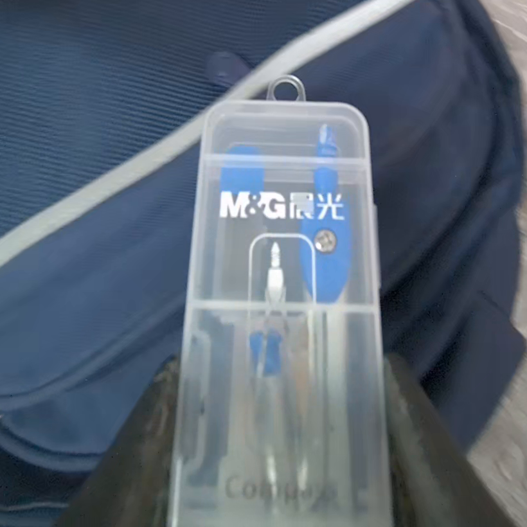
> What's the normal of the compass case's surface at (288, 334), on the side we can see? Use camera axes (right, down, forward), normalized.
(-0.02, -0.18, -0.98)
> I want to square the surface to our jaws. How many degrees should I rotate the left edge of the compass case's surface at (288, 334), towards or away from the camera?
0°.
